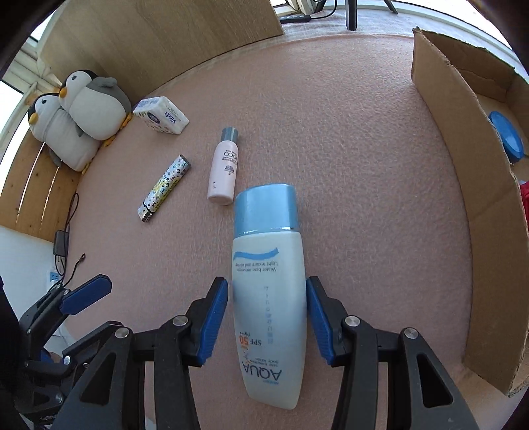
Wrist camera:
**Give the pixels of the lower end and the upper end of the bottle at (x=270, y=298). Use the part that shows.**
(x=277, y=410) and (x=263, y=184)

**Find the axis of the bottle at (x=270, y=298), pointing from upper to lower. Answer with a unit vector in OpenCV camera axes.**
x=0.06, y=0.97, z=-0.25

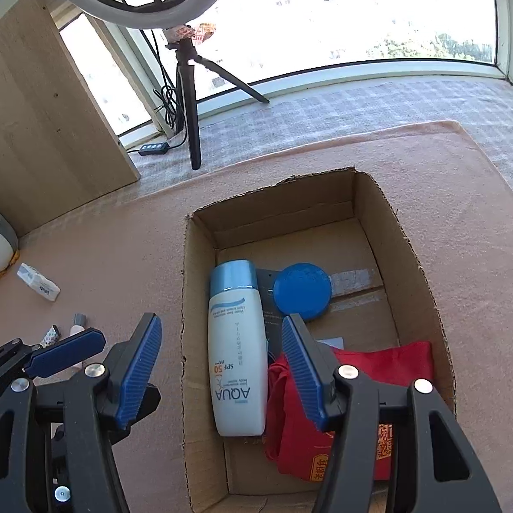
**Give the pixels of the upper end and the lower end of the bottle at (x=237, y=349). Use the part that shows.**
(x=232, y=260) and (x=240, y=436)

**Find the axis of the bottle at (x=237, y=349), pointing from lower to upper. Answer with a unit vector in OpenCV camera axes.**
x=-0.09, y=-0.84, z=0.53

